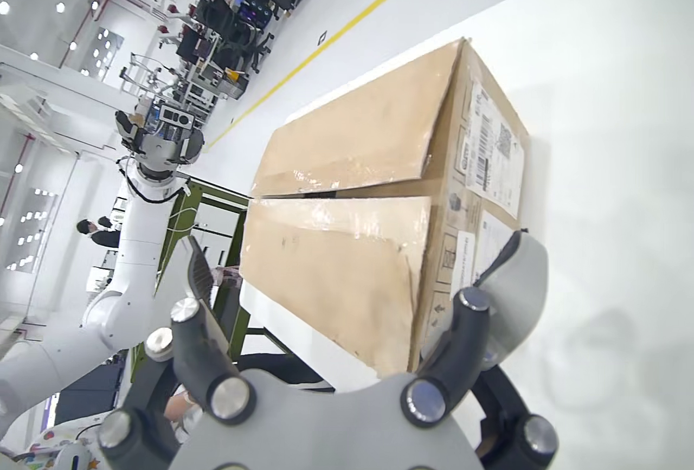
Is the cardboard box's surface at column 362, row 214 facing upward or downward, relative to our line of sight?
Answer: Upward.
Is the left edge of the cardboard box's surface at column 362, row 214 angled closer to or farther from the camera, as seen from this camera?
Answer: Farther from the camera.
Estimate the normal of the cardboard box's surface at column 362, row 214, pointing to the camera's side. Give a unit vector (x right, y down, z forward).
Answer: (-0.71, -0.15, -0.69)
